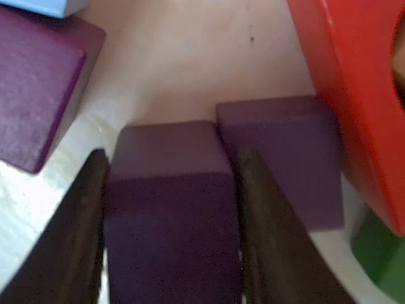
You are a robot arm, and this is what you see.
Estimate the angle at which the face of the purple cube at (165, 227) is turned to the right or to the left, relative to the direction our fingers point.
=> to the right by 1 degree
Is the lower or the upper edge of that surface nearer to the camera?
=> the upper edge
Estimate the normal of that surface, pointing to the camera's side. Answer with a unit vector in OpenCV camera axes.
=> [0.09, 0.35, -0.93]
